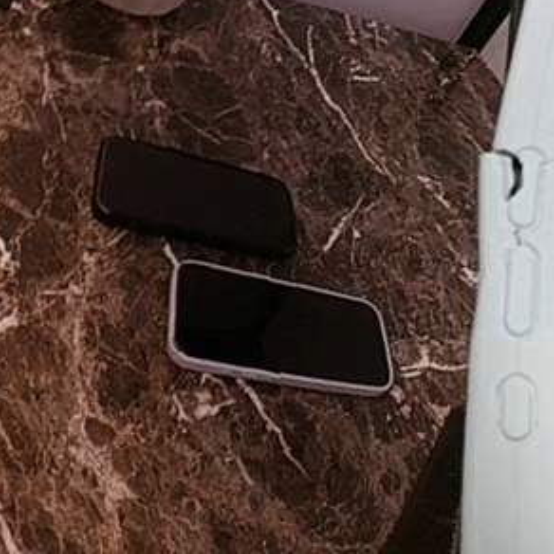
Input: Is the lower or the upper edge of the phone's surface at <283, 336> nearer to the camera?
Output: the lower edge
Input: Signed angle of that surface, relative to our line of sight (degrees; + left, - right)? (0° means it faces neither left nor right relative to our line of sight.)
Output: -25
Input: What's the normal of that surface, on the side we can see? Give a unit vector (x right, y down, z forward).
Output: [0.37, -0.56, -0.74]
